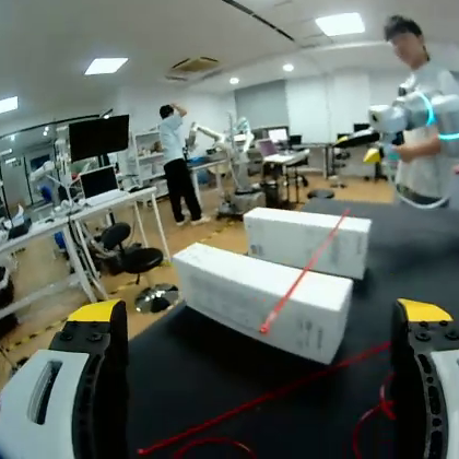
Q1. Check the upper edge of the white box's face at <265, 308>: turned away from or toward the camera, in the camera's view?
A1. toward the camera

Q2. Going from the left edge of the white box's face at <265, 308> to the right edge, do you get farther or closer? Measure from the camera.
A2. closer

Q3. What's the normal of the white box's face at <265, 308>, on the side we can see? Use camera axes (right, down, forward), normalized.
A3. [-0.63, 0.38, -0.67]

